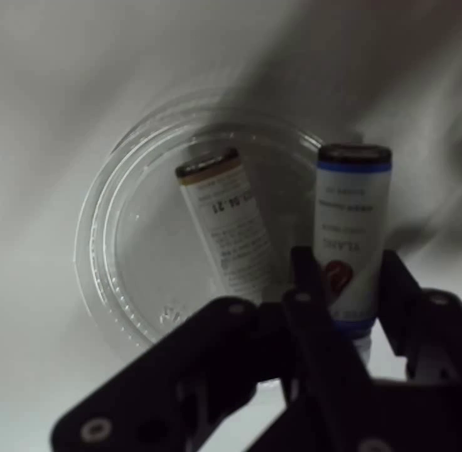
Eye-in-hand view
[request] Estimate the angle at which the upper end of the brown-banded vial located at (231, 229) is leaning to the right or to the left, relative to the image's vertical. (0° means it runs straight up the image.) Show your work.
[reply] Ends: upper (205, 155); lower (257, 303)
Result: left by 19 deg
